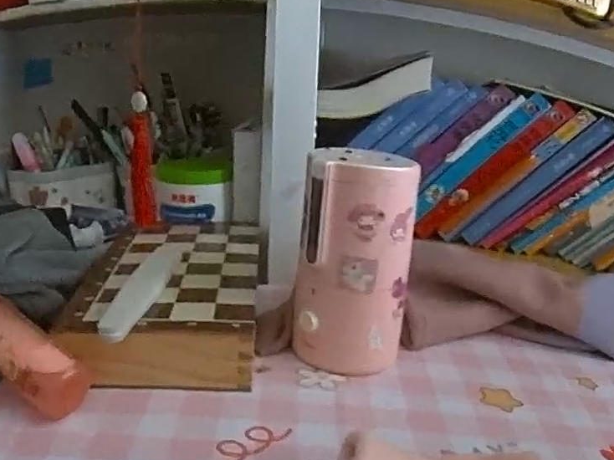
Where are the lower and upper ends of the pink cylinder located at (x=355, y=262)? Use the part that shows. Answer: (x=339, y=375) and (x=369, y=151)
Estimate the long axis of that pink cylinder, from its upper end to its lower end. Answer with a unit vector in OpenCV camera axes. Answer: x=-0.09, y=0.96, z=0.27
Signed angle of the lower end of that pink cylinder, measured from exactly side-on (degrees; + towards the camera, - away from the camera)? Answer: -19
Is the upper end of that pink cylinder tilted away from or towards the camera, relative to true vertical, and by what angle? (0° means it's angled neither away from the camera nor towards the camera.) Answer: 0°.
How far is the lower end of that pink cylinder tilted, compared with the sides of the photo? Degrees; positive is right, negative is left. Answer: -8
